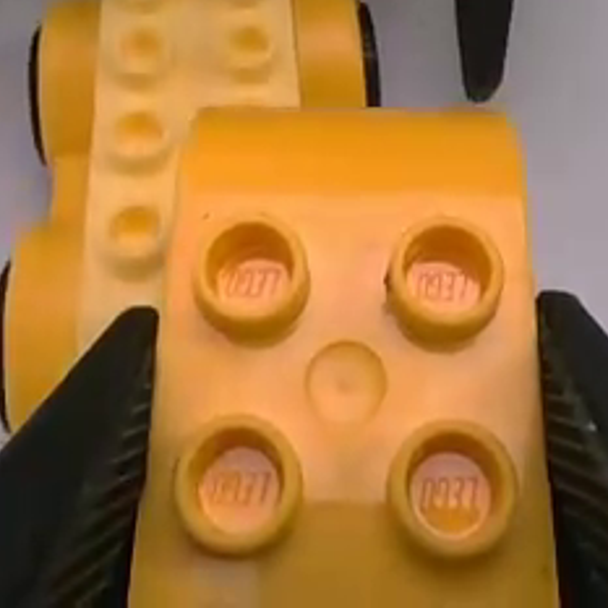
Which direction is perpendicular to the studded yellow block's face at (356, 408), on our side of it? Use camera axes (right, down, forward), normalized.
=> [-0.03, -0.27, -0.96]
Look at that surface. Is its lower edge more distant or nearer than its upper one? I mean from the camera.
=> nearer
